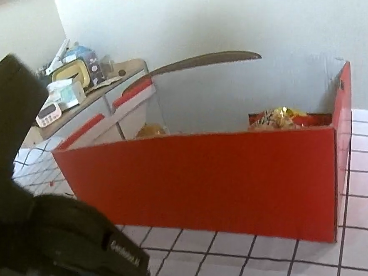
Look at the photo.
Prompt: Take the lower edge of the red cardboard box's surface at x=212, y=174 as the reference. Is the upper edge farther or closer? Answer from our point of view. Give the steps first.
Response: Normal (right, down, forward): x=-0.41, y=0.55, z=-0.73
Result: closer

